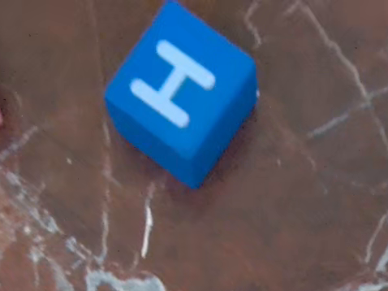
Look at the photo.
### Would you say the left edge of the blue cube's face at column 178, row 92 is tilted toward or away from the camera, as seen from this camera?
away

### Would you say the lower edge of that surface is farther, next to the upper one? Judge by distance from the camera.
nope

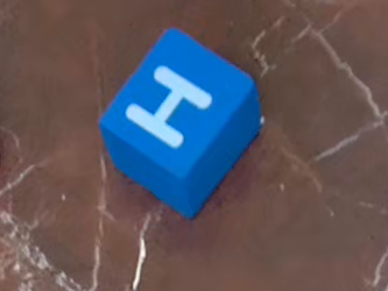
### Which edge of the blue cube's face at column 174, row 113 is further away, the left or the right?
left

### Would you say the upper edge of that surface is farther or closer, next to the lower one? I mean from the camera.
farther

